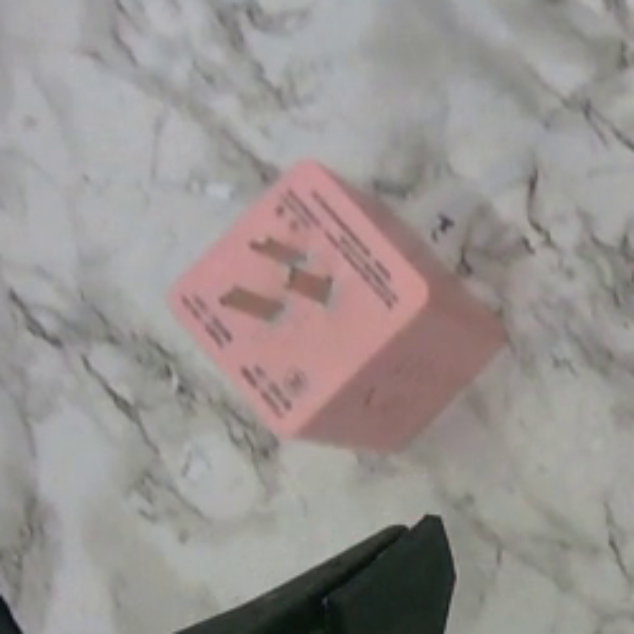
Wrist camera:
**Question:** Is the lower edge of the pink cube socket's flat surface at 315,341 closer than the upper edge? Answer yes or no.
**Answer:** yes

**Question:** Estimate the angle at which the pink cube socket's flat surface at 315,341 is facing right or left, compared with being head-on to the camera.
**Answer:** 31 degrees left

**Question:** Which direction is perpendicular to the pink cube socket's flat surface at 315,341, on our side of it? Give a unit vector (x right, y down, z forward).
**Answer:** x=-0.51, y=-0.21, z=-0.83

